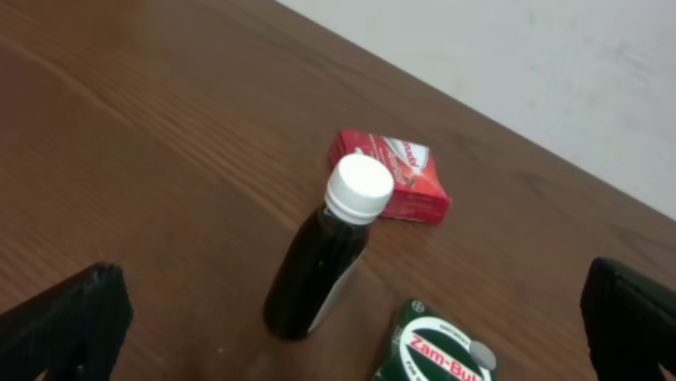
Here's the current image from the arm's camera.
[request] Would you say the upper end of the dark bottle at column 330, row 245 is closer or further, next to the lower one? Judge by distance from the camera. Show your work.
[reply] Ends: upper column 378, row 161; lower column 277, row 336
Axis, lower to upper (right, down, forward): [0.40, -0.73, -0.55]
Result: closer
